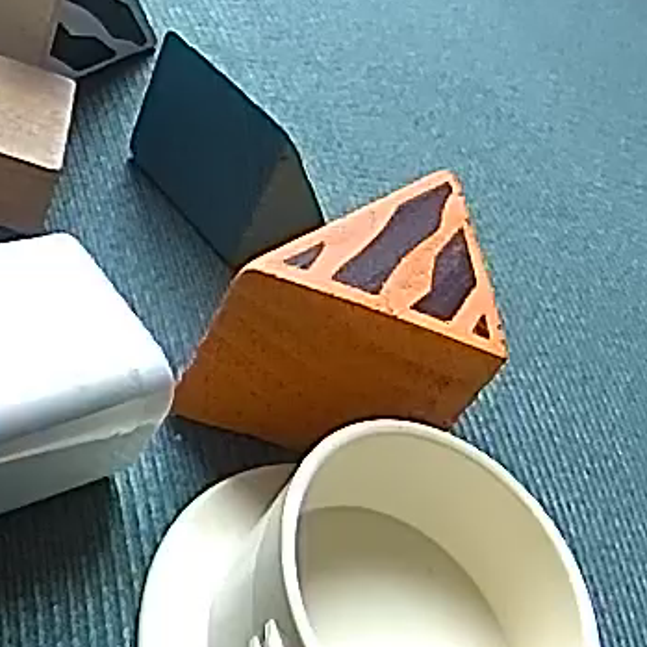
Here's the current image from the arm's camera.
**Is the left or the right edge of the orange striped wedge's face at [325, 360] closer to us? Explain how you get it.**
Normal (right, down, forward): x=0.11, y=0.68, z=-0.72
Result: The left edge.

